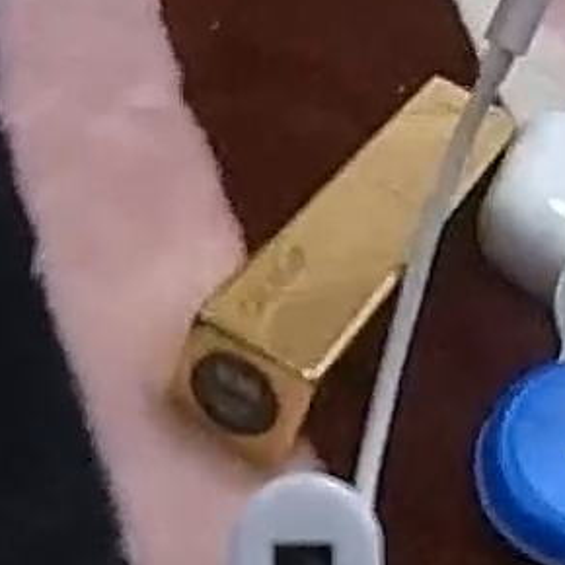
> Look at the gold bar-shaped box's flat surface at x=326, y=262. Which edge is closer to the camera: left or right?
the left edge
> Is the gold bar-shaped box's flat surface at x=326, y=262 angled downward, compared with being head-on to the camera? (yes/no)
no
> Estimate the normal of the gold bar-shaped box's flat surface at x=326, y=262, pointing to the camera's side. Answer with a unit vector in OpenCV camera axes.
(0.26, -0.70, -0.67)
